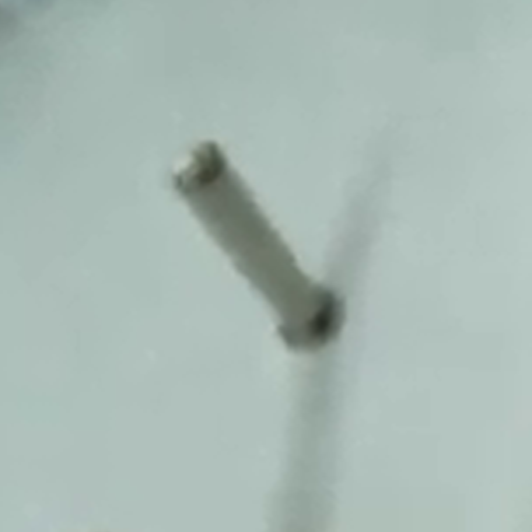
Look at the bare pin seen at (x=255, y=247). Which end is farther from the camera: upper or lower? The lower end.
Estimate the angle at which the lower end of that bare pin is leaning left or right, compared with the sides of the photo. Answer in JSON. {"direction": "right", "degrees": 38}
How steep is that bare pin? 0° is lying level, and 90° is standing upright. 89 degrees.
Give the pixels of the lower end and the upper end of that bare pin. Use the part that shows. (x=327, y=339) and (x=185, y=154)
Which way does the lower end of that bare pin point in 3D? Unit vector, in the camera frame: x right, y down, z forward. x=0.47, y=0.58, z=0.66
